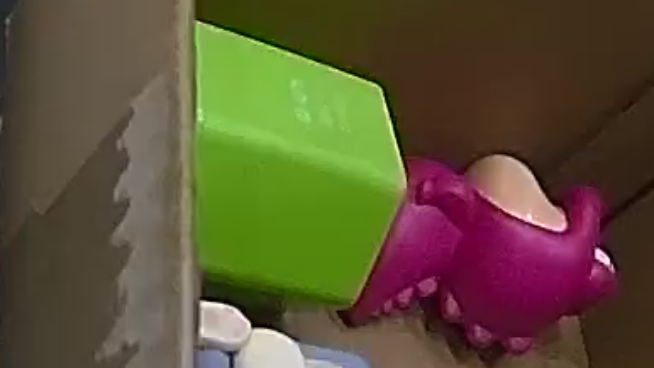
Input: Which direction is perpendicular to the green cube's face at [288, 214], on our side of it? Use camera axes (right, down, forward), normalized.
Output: [0.40, 0.40, -0.82]
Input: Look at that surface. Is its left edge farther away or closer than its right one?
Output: Closer.
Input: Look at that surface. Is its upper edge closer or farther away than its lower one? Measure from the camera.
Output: Closer.
